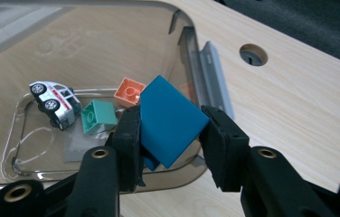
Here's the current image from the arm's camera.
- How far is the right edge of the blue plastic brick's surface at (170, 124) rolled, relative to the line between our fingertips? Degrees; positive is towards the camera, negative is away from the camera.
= 12
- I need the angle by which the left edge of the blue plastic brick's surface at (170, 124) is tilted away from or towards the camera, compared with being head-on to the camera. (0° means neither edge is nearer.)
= Away by 8 degrees
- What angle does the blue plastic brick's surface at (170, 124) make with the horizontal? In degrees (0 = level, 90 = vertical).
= 20 degrees
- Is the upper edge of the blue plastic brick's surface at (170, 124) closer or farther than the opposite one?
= Farther
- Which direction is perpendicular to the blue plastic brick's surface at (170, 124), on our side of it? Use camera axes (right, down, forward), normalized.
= x=-0.13, y=-0.22, z=-0.97
